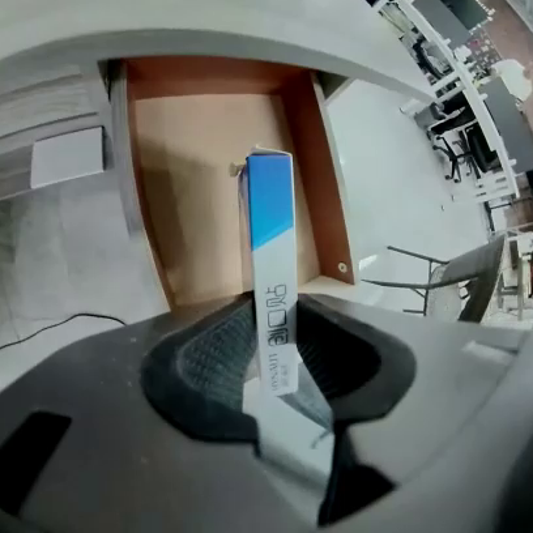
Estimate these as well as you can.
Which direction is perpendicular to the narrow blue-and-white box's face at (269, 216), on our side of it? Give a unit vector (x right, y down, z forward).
(0.14, 0.30, -0.94)
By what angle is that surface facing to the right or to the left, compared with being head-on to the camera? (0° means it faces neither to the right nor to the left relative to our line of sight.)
9° right.
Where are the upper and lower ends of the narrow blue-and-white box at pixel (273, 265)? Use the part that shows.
(267, 149) and (280, 395)
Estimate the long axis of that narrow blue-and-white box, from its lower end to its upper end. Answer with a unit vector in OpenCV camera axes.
(-0.06, -0.93, -0.36)
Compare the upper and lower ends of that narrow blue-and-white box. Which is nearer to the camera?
Upper.
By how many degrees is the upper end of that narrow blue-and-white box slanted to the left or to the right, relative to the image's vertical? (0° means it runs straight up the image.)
3° left.
